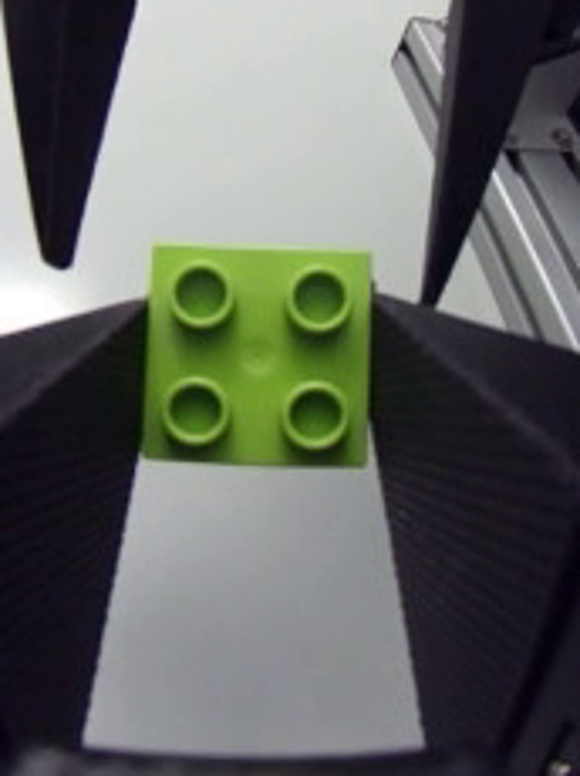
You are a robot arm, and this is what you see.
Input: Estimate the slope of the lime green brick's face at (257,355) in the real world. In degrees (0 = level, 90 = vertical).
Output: 34 degrees
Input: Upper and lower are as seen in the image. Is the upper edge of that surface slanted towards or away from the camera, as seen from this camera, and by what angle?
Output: 1 degree towards the camera
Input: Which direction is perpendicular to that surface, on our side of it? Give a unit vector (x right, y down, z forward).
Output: x=0.02, y=0.06, z=-1.00
